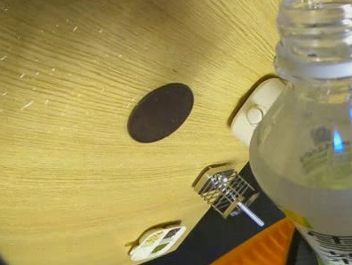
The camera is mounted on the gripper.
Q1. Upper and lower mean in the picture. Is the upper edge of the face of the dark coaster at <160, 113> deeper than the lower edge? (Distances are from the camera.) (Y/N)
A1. N

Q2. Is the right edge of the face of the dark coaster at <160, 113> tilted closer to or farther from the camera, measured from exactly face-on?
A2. farther

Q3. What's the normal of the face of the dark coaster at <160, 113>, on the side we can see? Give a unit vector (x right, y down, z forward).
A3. x=0.61, y=0.62, z=-0.49

